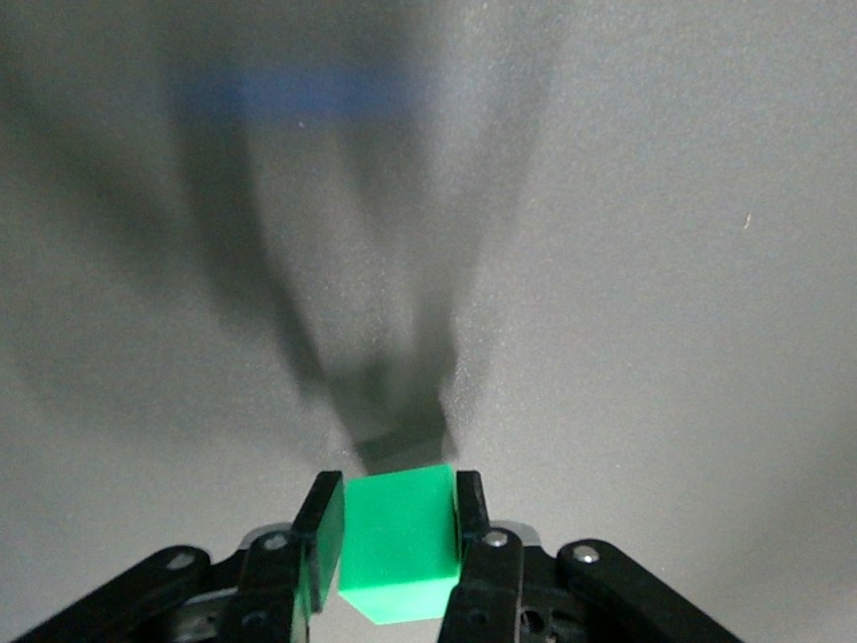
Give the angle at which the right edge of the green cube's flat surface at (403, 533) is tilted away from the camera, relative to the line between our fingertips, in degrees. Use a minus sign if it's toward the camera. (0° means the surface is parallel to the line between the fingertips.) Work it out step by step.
Normal (right, down, forward): [-0.16, -0.67, -0.73]
Line between the fingertips: [1.00, -0.02, -0.01]
Result: -8

